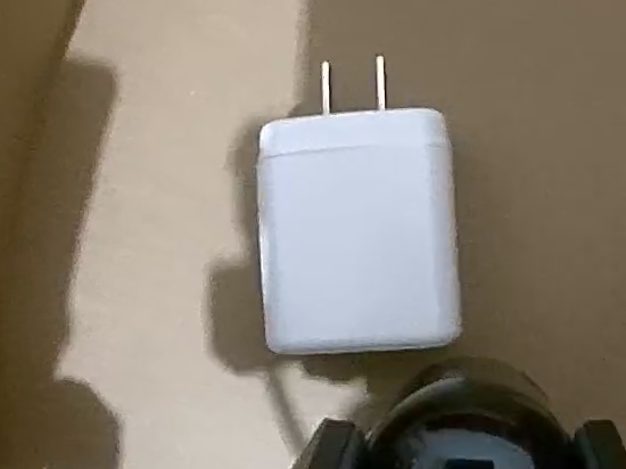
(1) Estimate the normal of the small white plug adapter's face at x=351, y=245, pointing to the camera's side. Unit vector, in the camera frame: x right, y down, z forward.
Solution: x=-0.25, y=-0.07, z=-0.97
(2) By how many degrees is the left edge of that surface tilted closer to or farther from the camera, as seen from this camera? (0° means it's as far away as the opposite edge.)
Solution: 12° farther from the camera.
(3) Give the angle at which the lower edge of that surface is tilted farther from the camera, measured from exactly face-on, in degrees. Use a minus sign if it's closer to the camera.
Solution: -3
